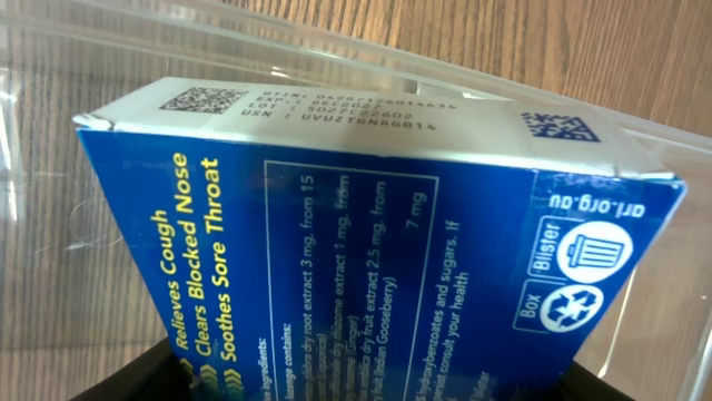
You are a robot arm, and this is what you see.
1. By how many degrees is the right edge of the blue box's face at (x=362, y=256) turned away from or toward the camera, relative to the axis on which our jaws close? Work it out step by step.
Normal (right, down, forward): x=-0.08, y=0.48, z=-0.88
Line between the fingertips: x=1.00, y=0.01, z=0.00
Result: 5° toward
